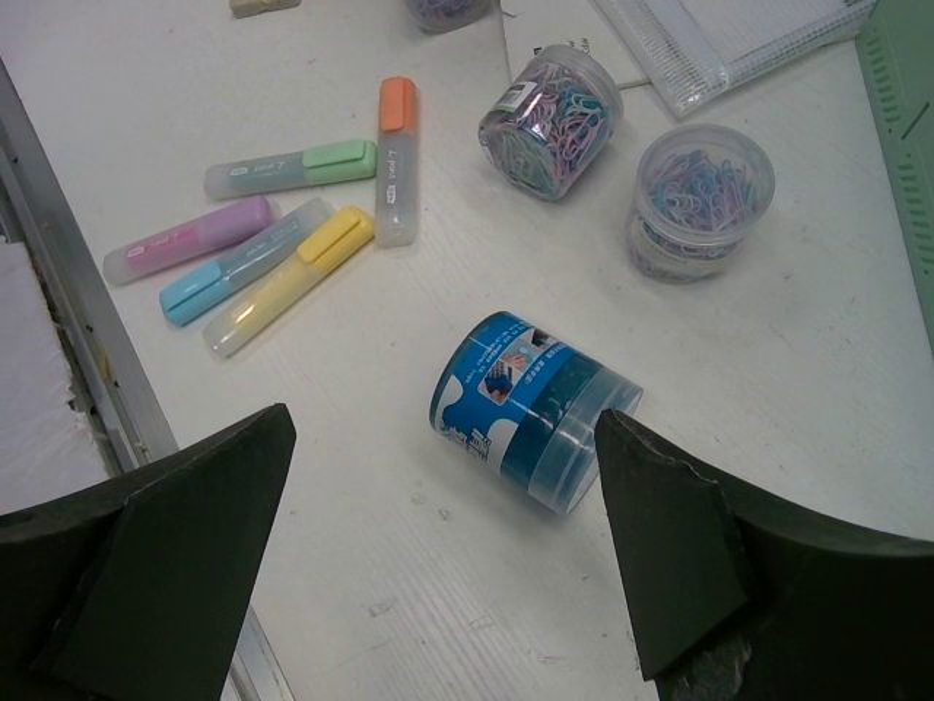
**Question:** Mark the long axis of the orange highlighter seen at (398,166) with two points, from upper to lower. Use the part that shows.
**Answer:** (399,77) and (397,248)

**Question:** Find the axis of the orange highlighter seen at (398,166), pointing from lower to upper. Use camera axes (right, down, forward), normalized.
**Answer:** x=-0.03, y=-0.95, z=0.31

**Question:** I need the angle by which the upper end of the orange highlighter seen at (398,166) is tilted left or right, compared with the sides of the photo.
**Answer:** 1° right

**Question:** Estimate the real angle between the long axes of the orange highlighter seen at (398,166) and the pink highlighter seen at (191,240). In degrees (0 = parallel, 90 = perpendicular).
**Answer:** 79°

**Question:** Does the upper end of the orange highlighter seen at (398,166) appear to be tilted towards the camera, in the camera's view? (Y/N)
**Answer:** N

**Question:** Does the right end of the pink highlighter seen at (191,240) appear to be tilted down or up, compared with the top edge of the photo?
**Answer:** up

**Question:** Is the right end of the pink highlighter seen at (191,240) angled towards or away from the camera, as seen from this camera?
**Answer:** towards the camera

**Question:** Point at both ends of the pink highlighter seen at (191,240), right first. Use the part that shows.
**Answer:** (273,210) and (103,273)

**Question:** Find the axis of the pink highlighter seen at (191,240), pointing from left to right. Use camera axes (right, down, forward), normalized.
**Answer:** x=0.95, y=-0.28, z=-0.16

